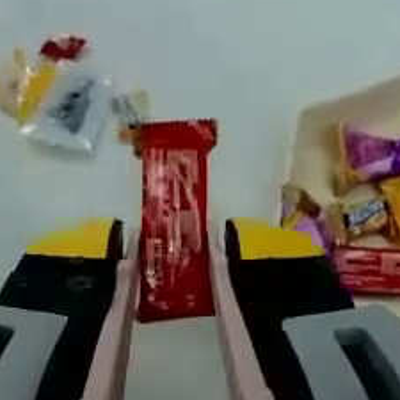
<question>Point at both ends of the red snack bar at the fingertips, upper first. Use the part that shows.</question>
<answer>column 173, row 120 and column 175, row 321</answer>
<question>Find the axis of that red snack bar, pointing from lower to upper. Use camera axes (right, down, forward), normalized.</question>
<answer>x=-0.05, y=-0.92, z=0.38</answer>
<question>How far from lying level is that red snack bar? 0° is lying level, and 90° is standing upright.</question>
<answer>1°</answer>
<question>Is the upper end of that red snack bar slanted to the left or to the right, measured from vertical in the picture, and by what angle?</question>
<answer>1° to the left</answer>
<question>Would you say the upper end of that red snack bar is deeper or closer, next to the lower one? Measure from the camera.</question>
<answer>Deeper</answer>
